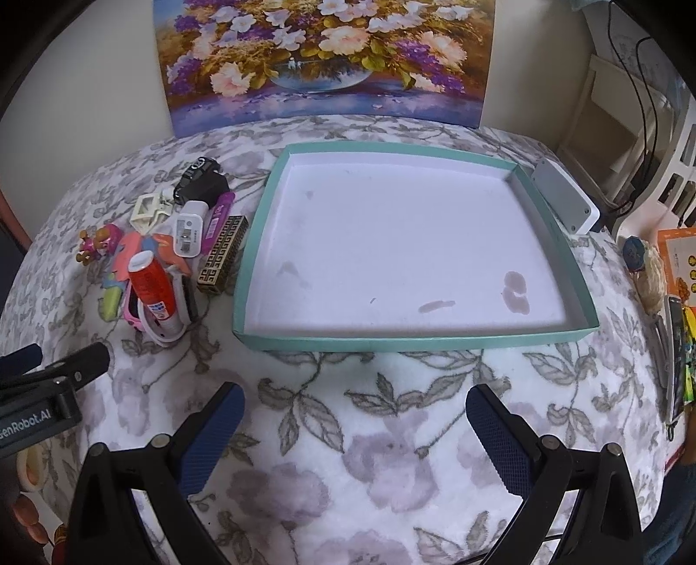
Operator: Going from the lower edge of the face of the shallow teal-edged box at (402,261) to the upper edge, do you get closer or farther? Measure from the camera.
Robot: Farther.
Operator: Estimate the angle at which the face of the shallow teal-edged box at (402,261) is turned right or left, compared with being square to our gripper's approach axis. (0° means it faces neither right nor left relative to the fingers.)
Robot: 0 deg.
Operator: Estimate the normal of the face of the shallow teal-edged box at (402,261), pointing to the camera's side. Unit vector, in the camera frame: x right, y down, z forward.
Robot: (-0.01, -0.53, -0.84)
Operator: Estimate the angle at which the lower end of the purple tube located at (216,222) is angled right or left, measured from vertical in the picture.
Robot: Left by 22 deg.
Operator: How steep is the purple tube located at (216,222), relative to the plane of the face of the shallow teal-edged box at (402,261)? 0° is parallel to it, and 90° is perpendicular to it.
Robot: 0 deg.
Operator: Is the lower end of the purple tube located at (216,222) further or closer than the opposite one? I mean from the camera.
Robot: Closer.
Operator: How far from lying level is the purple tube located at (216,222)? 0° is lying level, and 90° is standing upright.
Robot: 0 deg.
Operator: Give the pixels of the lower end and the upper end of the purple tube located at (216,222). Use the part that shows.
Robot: (204,254) and (230,191)
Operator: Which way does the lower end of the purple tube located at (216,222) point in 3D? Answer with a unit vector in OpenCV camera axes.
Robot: (0.01, 0.84, -0.54)
